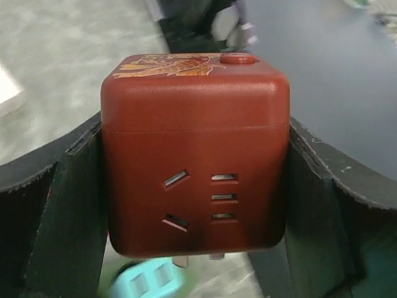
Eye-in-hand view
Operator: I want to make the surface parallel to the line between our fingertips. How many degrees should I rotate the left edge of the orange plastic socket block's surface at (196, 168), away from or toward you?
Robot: Turn it away from me by 7 degrees
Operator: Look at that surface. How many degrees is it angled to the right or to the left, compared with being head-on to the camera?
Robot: Right by 4 degrees
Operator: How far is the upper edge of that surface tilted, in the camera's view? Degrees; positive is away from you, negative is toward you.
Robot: -25
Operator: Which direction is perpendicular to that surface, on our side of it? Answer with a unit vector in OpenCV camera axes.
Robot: (0.06, 0.37, -0.93)
